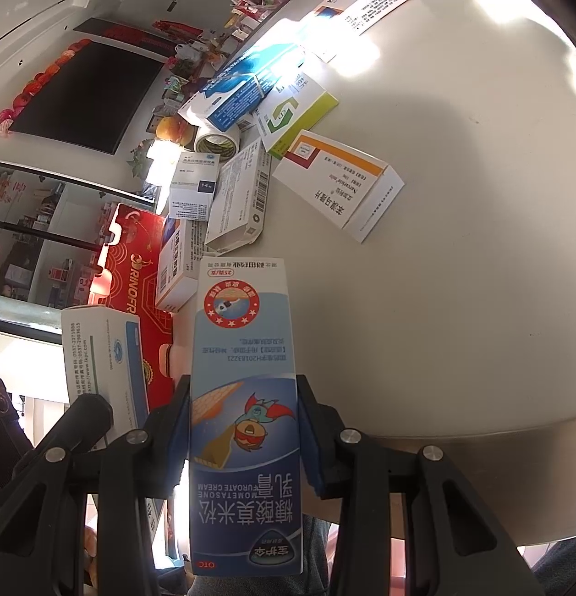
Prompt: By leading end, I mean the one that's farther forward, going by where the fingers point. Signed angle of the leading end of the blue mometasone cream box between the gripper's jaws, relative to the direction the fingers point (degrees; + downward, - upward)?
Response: -45

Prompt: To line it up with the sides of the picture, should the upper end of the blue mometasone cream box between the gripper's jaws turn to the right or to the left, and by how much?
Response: 0°.

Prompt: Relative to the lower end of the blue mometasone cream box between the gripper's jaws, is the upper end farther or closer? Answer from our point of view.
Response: Farther.

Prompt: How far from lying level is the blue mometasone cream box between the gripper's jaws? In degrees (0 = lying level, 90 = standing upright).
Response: 7°.

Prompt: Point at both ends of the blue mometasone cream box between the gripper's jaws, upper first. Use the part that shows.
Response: 243,256 and 243,576

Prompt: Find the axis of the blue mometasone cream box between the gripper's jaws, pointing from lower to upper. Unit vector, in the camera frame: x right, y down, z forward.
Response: x=-0.08, y=-0.85, z=0.53

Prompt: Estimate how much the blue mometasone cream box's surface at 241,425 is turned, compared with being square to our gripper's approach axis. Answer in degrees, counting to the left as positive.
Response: 3

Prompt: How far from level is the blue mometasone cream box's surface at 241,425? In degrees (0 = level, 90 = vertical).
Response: 53°.

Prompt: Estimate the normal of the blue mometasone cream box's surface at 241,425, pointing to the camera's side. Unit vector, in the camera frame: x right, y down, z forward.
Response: x=0.11, y=-0.53, z=-0.84

